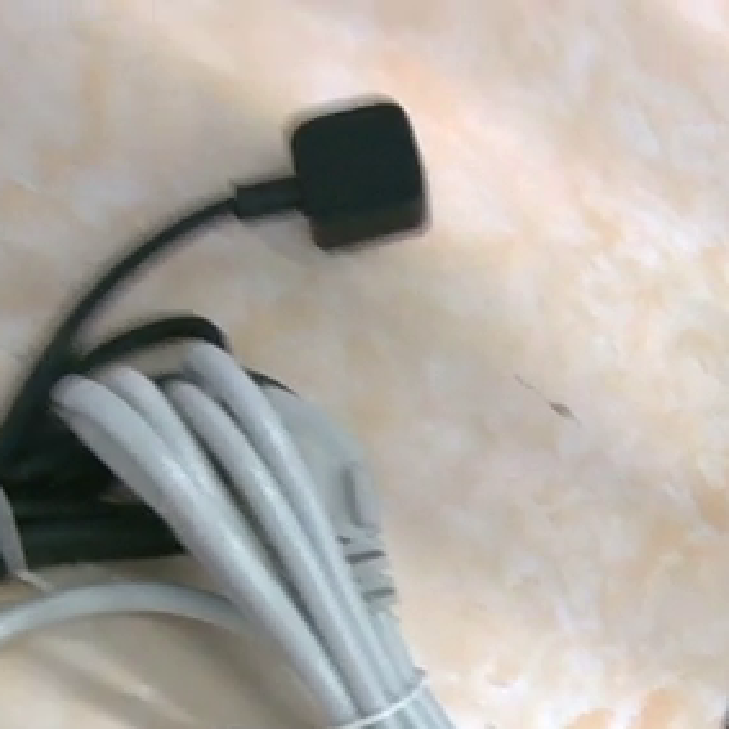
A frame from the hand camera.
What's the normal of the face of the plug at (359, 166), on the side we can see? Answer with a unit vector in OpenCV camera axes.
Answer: [0.00, -0.32, -0.95]
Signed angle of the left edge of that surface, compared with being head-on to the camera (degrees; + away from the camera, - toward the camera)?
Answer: 0
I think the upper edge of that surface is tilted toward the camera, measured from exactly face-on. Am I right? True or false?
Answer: False
